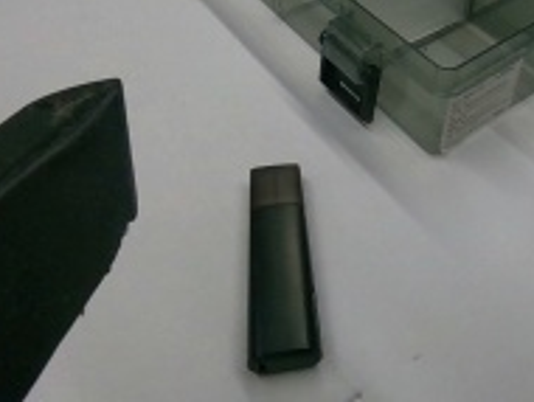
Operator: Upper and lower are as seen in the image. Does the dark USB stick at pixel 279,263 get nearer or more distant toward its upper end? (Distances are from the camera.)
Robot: more distant
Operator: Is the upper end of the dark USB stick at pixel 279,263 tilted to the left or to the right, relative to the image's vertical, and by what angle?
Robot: to the left by 5 degrees
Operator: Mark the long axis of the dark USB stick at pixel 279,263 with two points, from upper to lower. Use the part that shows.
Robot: 270,166 and 287,370
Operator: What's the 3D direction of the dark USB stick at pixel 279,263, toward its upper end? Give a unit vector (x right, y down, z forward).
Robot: [-0.07, -0.79, 0.60]
